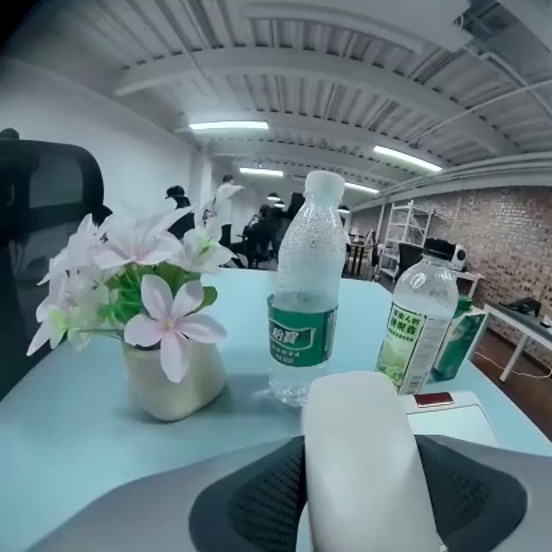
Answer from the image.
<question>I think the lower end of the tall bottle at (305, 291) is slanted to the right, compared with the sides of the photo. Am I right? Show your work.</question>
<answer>Ends: lower (292, 406); upper (330, 172)
Result: No</answer>
